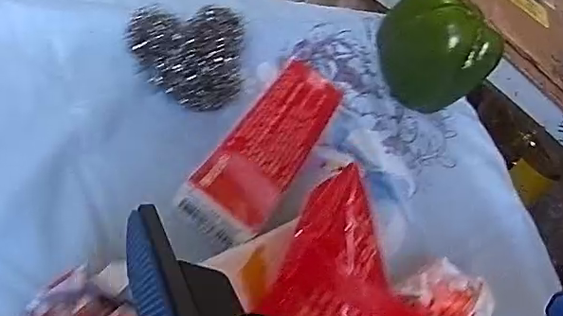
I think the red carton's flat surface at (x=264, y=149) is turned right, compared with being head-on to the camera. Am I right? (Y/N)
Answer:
Y
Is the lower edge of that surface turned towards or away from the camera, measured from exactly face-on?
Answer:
Towards the camera.
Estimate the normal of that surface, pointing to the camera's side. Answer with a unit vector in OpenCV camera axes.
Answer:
[0.49, -0.58, -0.65]
